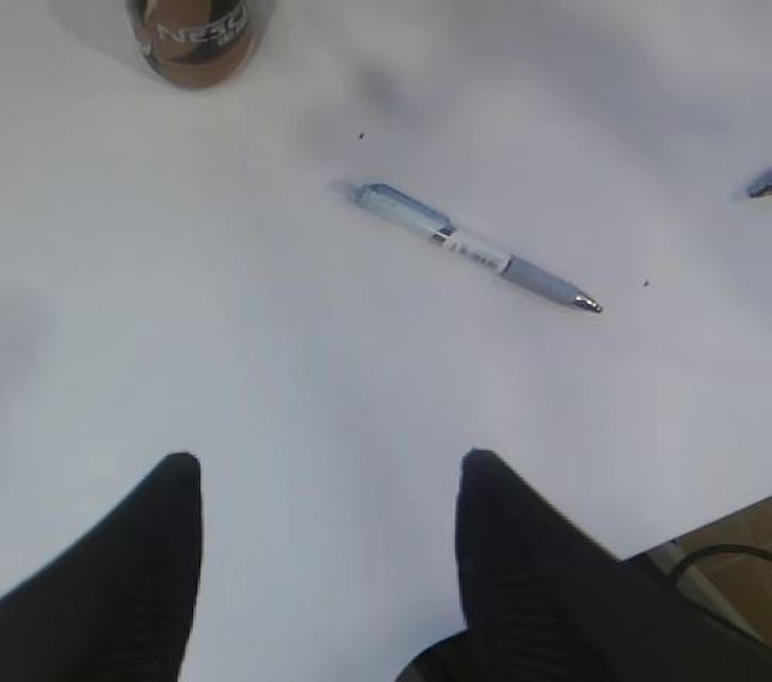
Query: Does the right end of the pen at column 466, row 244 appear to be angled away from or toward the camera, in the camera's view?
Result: away
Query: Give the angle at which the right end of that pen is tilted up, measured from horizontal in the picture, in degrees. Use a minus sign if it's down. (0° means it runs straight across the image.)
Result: -27
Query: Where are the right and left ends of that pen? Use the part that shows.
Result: column 600, row 313 and column 340, row 179
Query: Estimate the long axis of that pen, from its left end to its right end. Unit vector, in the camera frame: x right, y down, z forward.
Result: x=0.88, y=0.46, z=0.12
